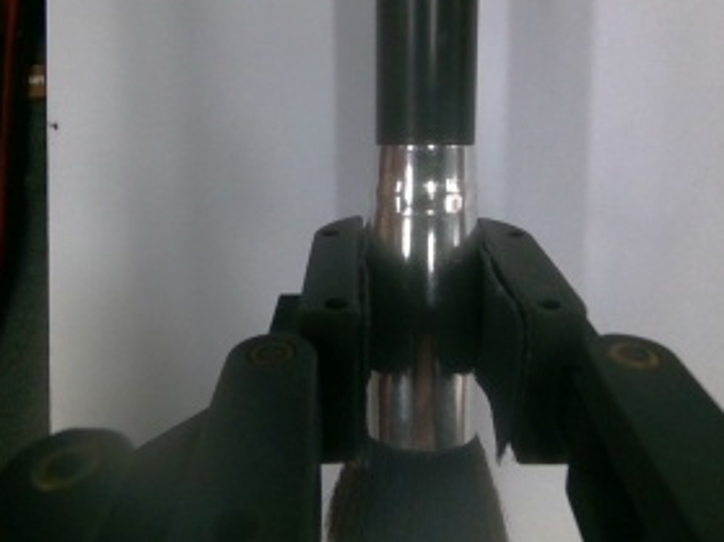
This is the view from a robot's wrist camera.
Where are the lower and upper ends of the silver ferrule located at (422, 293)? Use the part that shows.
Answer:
(421, 448) and (424, 146)
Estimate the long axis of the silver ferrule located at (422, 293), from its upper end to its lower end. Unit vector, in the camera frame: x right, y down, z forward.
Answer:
x=0.01, y=0.97, z=0.23
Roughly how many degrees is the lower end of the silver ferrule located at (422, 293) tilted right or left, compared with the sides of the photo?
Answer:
1 deg left.
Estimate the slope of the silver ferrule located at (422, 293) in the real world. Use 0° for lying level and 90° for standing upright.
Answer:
3 deg.
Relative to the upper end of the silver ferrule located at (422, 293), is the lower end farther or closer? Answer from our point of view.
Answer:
Farther.
